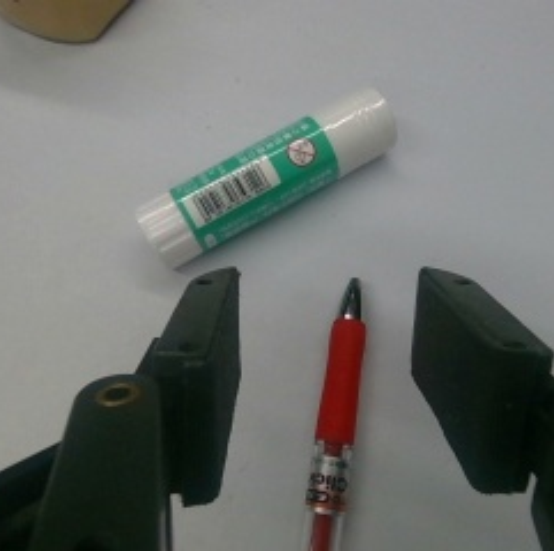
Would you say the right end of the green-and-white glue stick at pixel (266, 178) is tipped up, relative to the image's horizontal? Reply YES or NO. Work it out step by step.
Ends: right (390, 110); left (148, 243)
Result: YES
